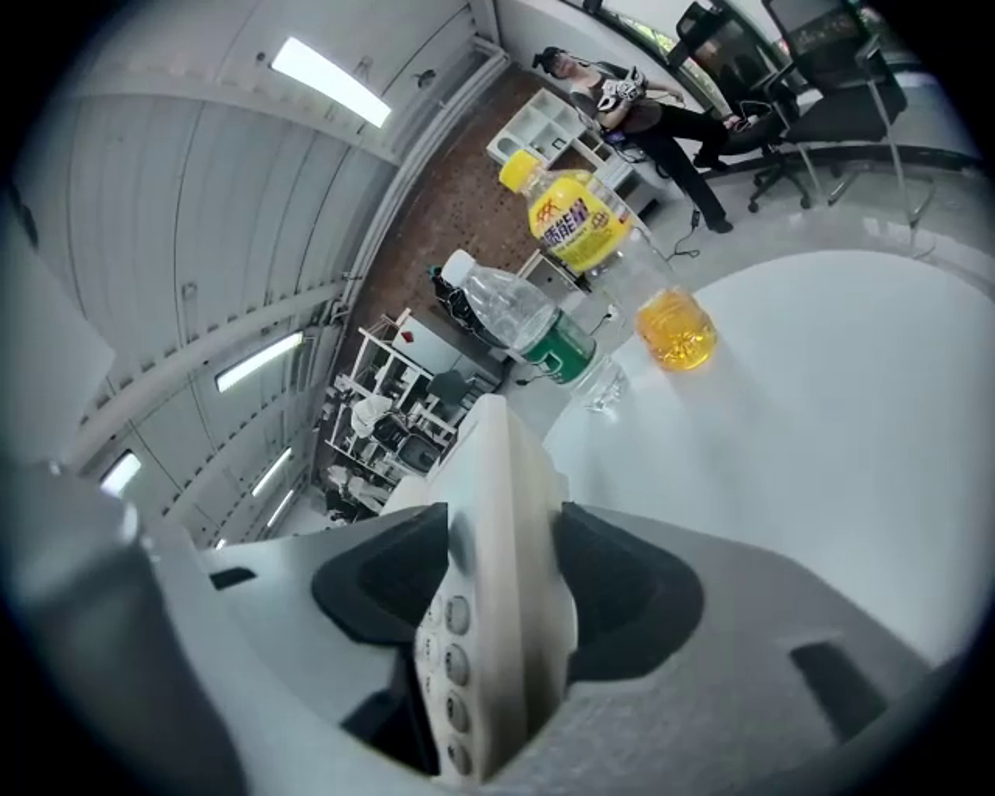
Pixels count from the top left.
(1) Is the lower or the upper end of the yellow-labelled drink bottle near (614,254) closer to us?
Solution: Upper
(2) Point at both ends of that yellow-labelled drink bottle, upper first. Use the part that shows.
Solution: (508,161) and (698,364)
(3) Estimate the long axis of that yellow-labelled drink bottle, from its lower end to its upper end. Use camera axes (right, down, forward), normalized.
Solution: (-0.80, -0.51, -0.31)
